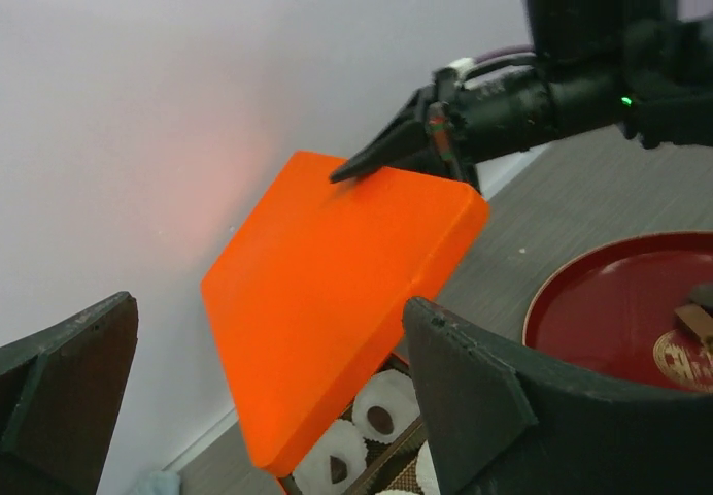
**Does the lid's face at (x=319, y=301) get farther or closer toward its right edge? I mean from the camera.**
Closer.

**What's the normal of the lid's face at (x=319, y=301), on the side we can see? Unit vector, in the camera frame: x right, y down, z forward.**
x=-0.67, y=-0.54, z=-0.52

